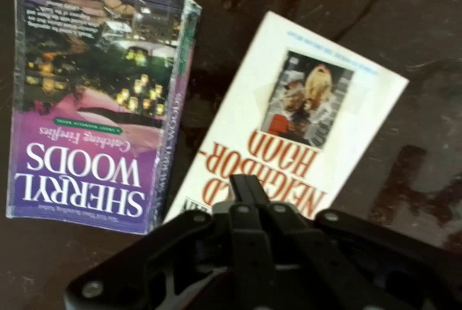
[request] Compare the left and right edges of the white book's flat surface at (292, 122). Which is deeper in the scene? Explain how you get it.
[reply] Normal (right, down, forward): x=0.08, y=0.22, z=-0.97
Result: The right edge
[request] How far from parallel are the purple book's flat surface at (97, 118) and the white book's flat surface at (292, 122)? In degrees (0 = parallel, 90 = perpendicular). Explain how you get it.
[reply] Normal (right, down, forward): x=0.07, y=0.23, z=-0.97
Other normal: x=0.08, y=0.22, z=-0.97
Result: 1°
